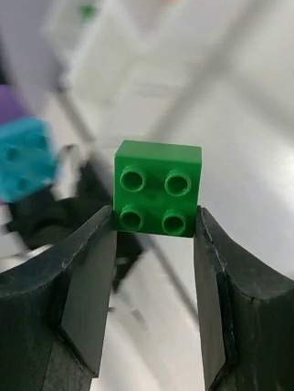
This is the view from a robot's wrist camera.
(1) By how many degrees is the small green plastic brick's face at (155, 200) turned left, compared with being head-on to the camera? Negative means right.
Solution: 5
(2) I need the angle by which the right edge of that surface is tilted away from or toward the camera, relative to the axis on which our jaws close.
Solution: 3° toward.
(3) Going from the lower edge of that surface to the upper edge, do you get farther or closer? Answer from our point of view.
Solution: Closer.
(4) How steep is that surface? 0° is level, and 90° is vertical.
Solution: 47°.
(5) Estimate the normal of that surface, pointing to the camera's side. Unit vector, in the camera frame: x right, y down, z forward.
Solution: [-0.11, 0.36, -0.93]
